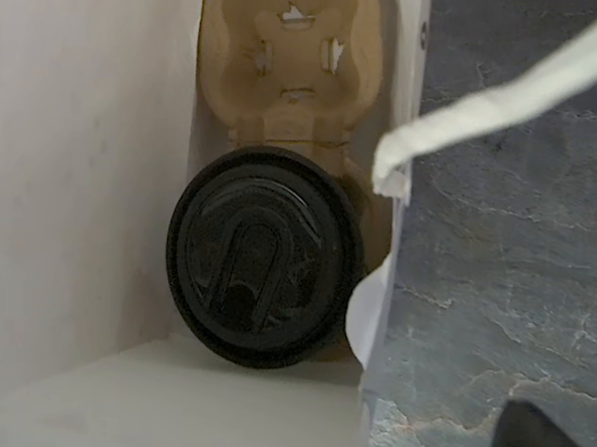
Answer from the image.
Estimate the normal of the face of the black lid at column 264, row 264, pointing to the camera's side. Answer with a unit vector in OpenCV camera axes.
x=-0.09, y=-0.10, z=-0.99
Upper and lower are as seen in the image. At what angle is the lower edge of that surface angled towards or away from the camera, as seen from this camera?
Towards by 2°
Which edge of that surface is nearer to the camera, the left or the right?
Right
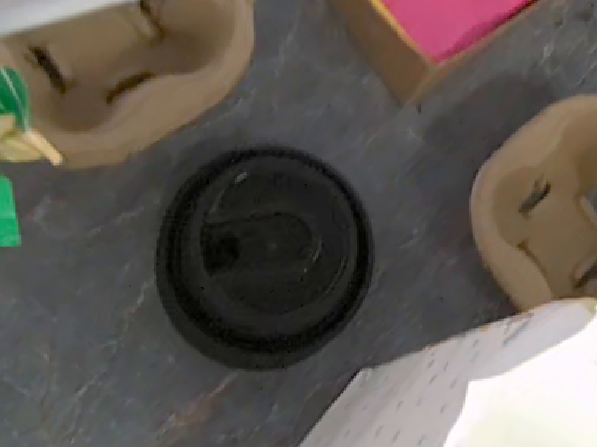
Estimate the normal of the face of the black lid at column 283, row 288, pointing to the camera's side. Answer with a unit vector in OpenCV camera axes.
x=0.17, y=-0.23, z=-0.96
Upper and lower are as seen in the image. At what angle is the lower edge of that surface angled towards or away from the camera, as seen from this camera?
Towards by 10°
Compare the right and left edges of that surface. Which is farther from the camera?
Right
